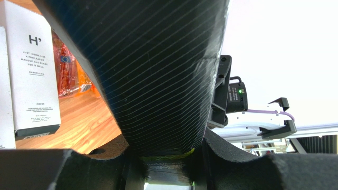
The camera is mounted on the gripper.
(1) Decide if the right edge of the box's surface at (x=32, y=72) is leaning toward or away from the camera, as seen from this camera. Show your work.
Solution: Normal (right, down, forward): x=0.92, y=-0.19, z=-0.33
Result: away
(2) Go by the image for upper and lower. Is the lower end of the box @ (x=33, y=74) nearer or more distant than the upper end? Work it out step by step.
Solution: Ends: lower (x=39, y=136); upper (x=26, y=4)
Axis, upper to lower (right, down, forward): x=0.17, y=0.98, z=-0.10
Result: nearer
